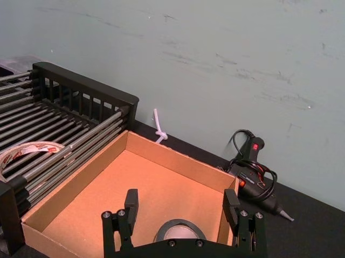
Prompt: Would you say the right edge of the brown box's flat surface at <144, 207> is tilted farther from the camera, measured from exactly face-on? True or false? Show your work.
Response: Normal (right, down, forward): x=0.24, y=-0.83, z=-0.51
Result: True.

